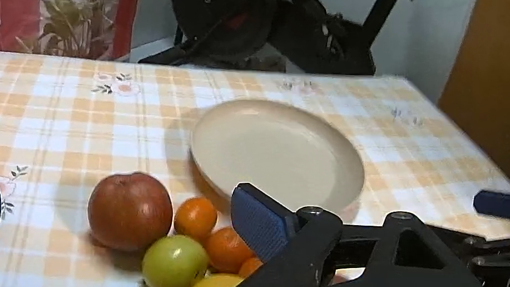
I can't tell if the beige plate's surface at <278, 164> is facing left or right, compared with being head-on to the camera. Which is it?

right

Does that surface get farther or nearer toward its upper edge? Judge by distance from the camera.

farther

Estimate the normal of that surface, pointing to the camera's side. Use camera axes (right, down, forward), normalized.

x=0.26, y=-0.76, z=-0.59

